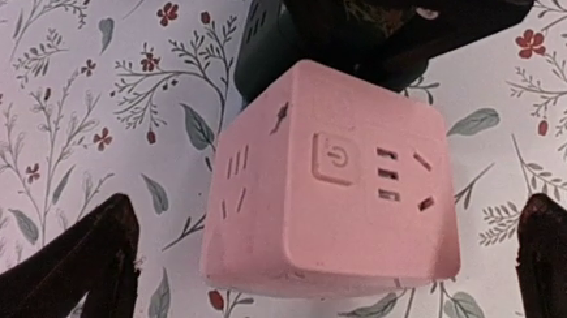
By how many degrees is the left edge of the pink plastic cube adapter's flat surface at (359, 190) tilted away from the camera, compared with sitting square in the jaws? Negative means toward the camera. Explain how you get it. Normal (right, down, forward): x=0.47, y=-0.26, z=-0.84
Line between the fingertips: x=0.99, y=0.02, z=-0.10
Result: -33
